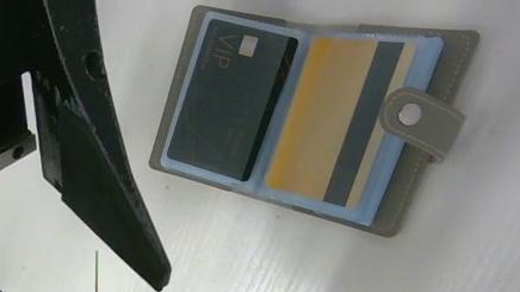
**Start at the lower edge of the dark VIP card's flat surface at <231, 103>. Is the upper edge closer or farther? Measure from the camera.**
farther

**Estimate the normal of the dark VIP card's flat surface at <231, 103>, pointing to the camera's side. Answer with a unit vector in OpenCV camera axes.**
[-0.04, -0.12, -0.99]

